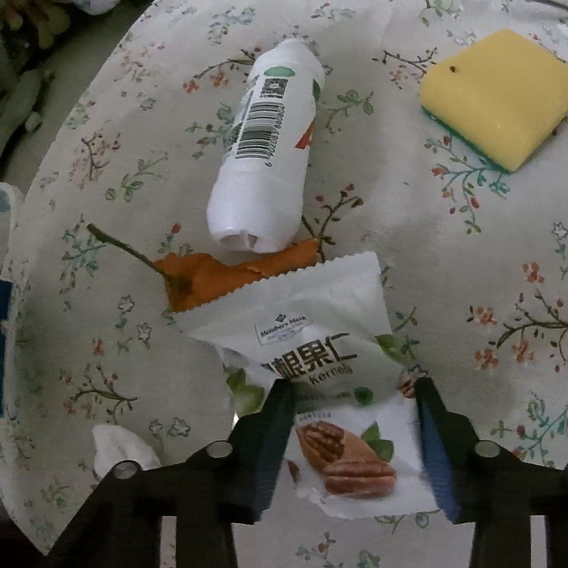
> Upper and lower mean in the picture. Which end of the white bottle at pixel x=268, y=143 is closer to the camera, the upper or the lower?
lower
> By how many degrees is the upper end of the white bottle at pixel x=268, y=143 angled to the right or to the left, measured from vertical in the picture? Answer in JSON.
{"direction": "right", "degrees": 13}
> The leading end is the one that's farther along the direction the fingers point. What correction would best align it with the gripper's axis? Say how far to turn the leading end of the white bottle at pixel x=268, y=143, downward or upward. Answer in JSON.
{"turn": "down", "degrees": 71}
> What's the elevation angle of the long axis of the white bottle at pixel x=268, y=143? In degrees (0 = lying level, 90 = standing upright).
5°
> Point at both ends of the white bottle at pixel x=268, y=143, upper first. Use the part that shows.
x=297, y=38 and x=249, y=252
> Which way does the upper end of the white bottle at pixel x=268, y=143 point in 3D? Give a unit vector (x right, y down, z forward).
(0.10, -0.99, 0.09)
